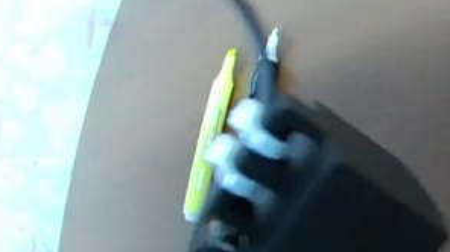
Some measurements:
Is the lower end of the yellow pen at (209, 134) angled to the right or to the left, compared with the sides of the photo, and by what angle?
left by 14°
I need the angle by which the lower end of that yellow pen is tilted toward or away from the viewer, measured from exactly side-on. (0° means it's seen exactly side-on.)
toward by 15°
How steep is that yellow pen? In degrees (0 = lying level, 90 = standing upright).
1°
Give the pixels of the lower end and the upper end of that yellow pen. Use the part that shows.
(189, 221) and (233, 49)
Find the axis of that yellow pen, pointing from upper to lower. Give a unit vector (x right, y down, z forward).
[-0.22, 0.94, -0.27]
